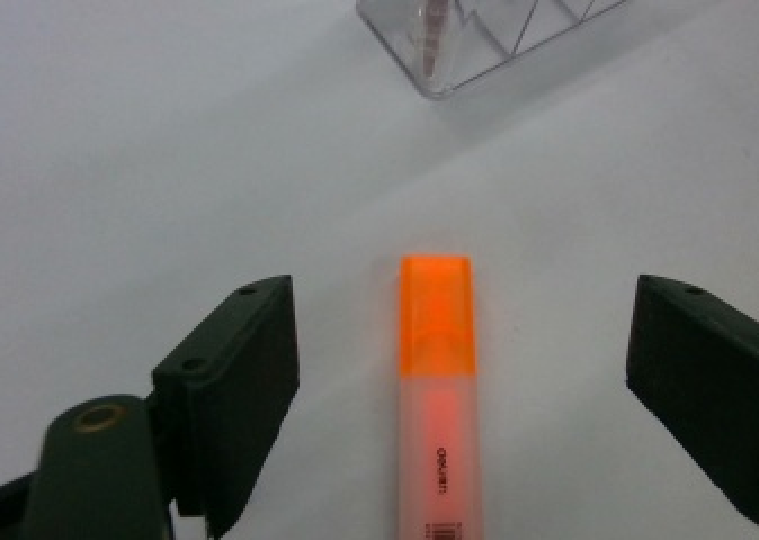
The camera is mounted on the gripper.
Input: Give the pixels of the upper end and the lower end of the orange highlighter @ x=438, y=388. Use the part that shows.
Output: x=436, y=255 and x=441, y=538
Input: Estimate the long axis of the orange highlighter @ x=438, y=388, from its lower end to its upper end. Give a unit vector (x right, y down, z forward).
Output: (0.01, -0.97, 0.26)
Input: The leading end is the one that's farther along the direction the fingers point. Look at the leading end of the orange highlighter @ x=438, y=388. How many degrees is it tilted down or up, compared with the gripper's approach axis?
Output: 58 deg up
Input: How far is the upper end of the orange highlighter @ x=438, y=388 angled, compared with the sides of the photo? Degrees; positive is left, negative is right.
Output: 1
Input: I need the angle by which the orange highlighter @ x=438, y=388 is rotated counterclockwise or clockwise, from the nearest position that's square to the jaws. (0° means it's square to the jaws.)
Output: 1 deg counterclockwise
